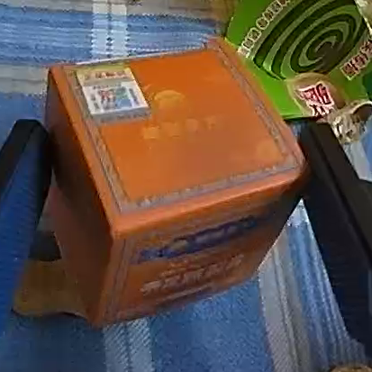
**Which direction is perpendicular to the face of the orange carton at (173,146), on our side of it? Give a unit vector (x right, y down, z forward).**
[0.17, -0.54, -0.83]

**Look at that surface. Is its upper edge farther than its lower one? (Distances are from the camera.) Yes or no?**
yes

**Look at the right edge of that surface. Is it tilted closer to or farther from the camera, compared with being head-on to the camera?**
farther from the camera

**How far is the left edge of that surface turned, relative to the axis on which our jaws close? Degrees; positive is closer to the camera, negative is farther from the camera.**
9

